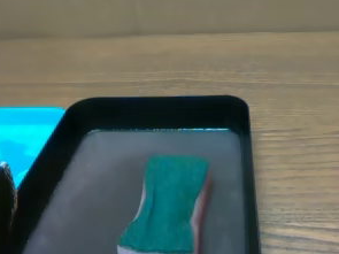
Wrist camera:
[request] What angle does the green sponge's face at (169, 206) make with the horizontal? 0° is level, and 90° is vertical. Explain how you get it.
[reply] Normal (right, down, forward): (-0.10, -0.75, -0.66)
Up: (-0.11, -0.79, -0.60)
Result: 4 degrees
